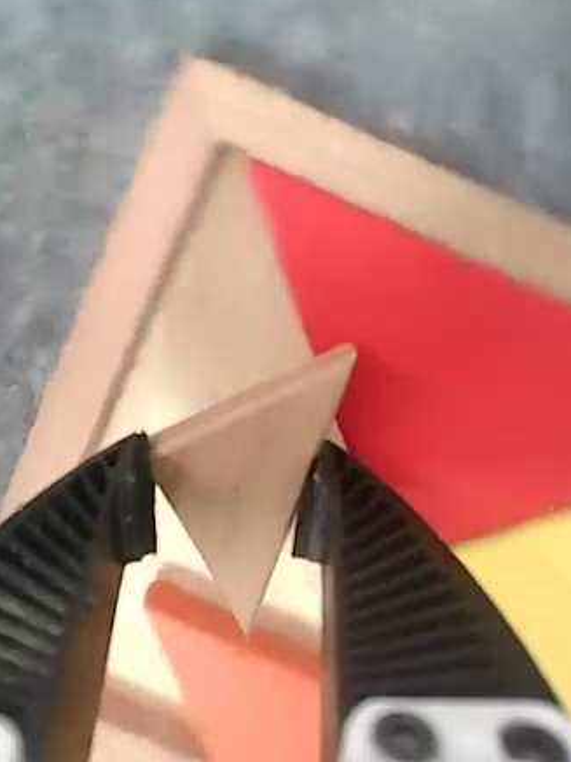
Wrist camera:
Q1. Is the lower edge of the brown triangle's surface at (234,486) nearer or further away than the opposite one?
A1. further away

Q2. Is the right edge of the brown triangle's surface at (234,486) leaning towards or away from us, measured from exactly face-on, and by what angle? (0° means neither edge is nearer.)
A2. 5 degrees towards us

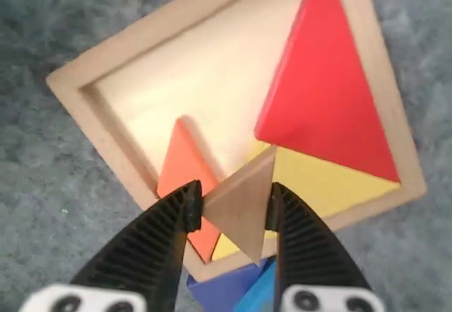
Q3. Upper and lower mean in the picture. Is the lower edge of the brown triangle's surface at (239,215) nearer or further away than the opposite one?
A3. further away

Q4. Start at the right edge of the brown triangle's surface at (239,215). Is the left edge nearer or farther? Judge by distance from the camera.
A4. farther

